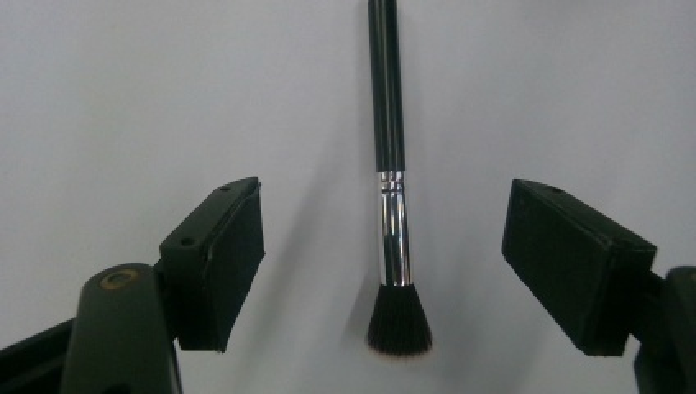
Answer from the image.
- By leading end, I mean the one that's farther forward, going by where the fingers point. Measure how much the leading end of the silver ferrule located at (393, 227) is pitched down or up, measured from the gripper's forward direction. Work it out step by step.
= Ends: upper (390, 171); lower (395, 285)
Axis, lower to upper (right, down, forward): [-0.04, -1.00, 0.06]
Fingers: [0.00, -0.30, 0.95]
Result: 69° up.
